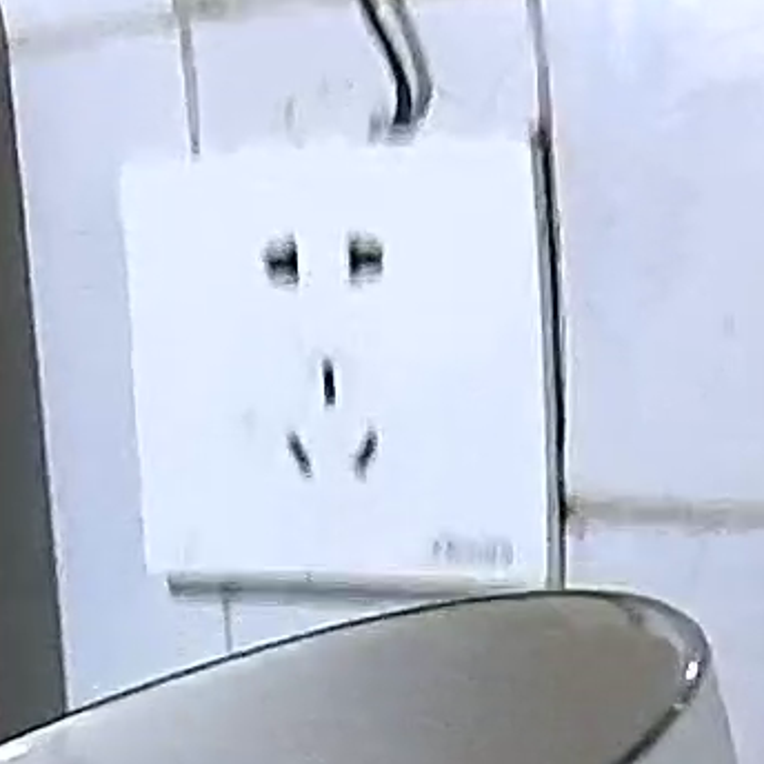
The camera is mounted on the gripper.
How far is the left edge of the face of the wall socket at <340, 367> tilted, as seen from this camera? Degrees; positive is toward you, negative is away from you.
-23

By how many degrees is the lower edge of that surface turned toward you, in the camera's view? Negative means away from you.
3

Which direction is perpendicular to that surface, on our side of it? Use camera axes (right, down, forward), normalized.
[-0.37, -0.05, -0.93]

